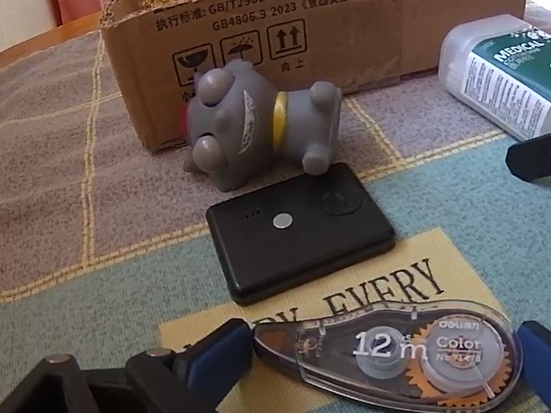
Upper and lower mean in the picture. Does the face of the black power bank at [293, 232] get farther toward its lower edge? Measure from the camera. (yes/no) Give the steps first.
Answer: Normal (right, down, forward): (-0.14, -0.69, -0.71)
Result: No.
